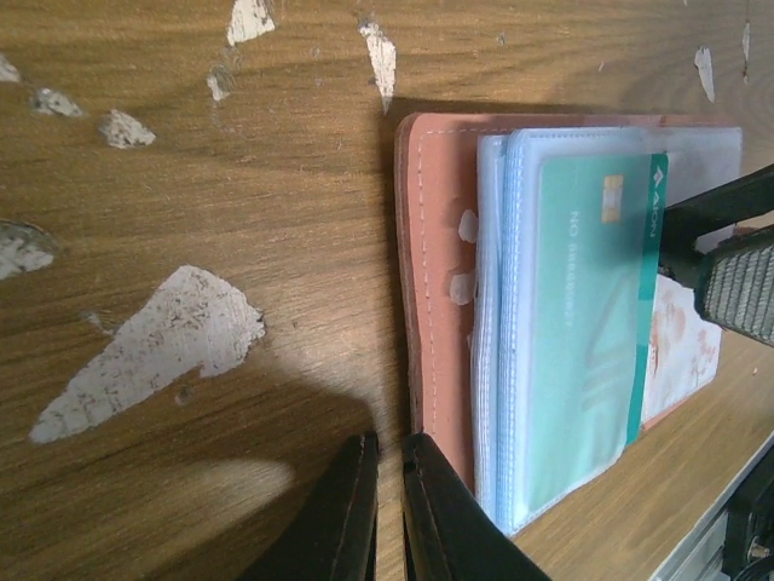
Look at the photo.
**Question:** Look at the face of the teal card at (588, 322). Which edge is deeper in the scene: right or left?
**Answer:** right

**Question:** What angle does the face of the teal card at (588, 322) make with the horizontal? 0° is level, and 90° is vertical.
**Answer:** 1°

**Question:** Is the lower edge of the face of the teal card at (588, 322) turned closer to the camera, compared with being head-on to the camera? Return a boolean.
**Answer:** false

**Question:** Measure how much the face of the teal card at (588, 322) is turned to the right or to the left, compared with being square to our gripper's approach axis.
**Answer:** right by 38°

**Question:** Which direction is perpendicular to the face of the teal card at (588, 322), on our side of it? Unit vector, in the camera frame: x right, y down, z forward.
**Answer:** [0.60, 0.16, -0.78]

